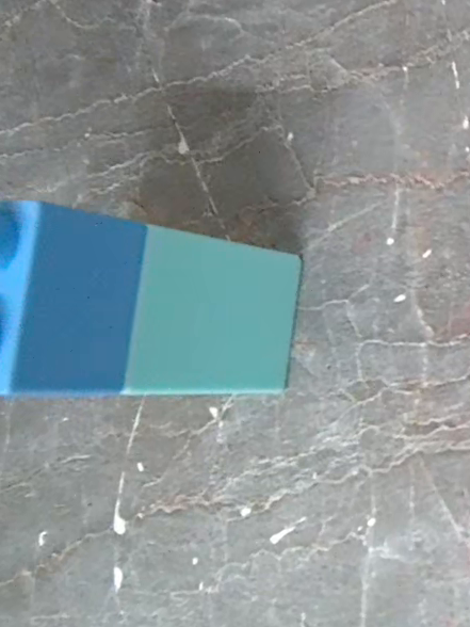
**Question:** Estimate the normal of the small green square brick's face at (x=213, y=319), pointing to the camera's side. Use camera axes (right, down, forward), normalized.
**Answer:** x=0.64, y=0.03, z=-0.76

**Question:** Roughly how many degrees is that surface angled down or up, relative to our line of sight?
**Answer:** down by 3°

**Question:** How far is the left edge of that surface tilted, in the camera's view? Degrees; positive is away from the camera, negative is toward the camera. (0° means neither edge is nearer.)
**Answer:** -39

